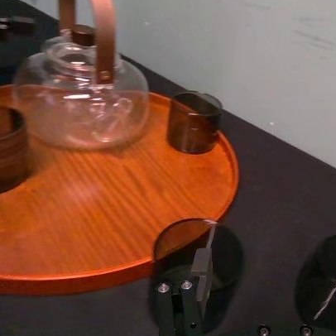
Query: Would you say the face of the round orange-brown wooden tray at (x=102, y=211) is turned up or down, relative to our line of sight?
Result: Up.
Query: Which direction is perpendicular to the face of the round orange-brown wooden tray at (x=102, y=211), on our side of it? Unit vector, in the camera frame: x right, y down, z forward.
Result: (0.09, -0.80, -0.60)
